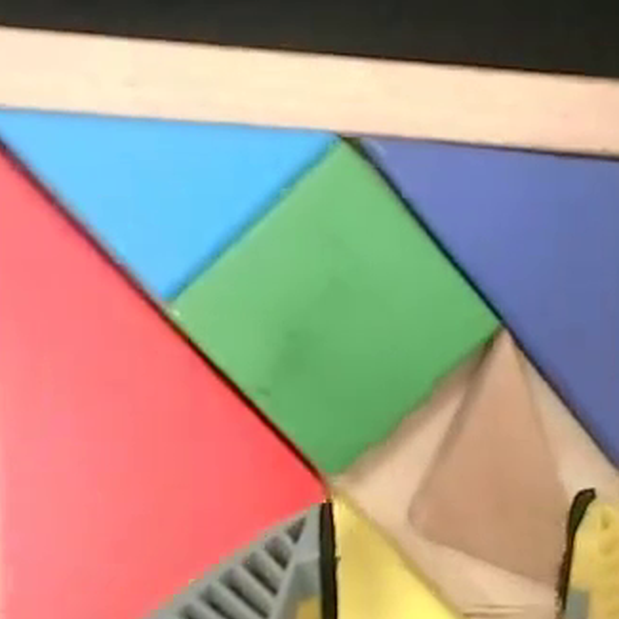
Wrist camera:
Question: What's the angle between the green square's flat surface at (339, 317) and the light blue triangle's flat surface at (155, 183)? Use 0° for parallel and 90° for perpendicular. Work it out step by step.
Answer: Normal (right, down, forward): [0.03, 0.07, -1.00]
Other normal: [0.04, 0.05, -1.00]
Result: 1°

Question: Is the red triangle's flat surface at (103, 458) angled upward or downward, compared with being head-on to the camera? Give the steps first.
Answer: Normal (right, down, forward): [0.04, 0.08, -1.00]
Result: downward

